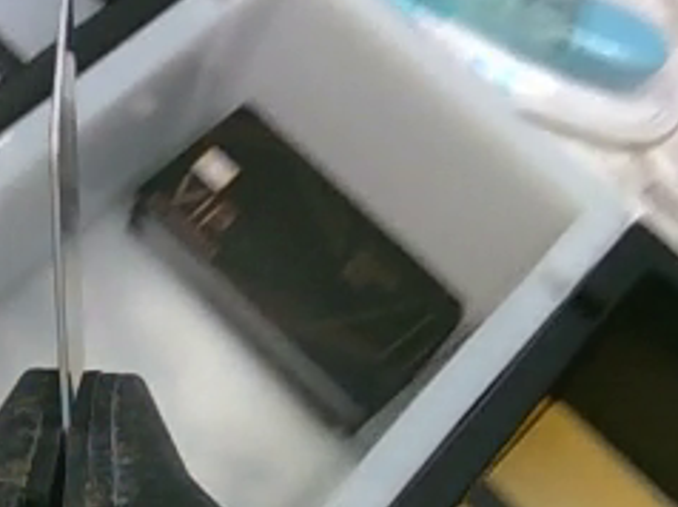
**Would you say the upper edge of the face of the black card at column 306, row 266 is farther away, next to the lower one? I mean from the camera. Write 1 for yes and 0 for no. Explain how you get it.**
Normal (right, down, forward): x=0.34, y=-0.43, z=-0.84
Result: 1

